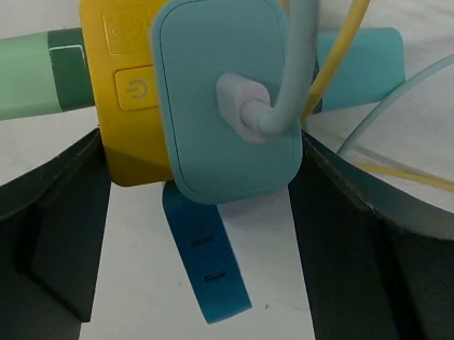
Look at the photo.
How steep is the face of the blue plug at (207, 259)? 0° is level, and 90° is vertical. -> 16°
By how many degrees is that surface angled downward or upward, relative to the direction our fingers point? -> 44° up
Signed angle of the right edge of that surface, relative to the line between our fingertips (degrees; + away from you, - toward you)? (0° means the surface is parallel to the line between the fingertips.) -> 2
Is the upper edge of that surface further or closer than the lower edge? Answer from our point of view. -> Closer
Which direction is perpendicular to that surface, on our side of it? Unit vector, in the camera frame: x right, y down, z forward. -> (0.09, 0.30, -0.95)
